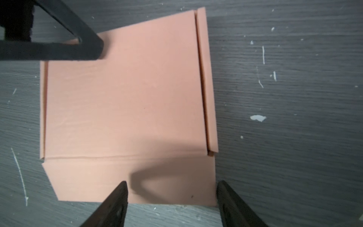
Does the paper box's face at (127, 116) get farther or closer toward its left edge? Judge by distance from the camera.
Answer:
Farther
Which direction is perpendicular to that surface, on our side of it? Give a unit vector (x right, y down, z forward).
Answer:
[-0.13, -0.01, -0.99]
